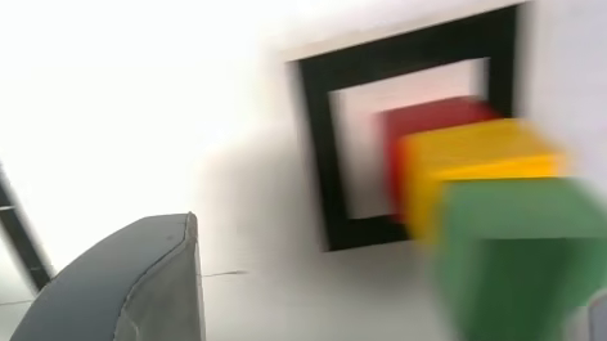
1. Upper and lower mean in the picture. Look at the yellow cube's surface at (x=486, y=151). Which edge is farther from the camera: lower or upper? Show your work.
Normal (right, down, forward): x=-0.15, y=-0.91, z=-0.38
Result: Upper.
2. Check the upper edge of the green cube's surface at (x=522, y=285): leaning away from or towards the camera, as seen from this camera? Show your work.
Normal (right, down, forward): x=-0.05, y=0.38, z=-0.92
Result: Towards.
